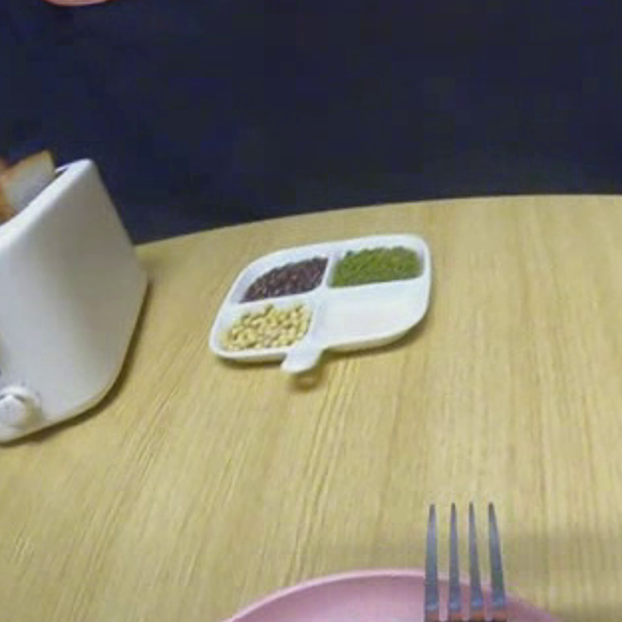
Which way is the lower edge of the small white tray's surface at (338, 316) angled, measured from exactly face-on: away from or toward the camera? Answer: toward
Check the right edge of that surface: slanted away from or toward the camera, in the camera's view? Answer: toward
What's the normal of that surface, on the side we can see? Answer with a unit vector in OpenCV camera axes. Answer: x=-0.25, y=-0.82, z=-0.51
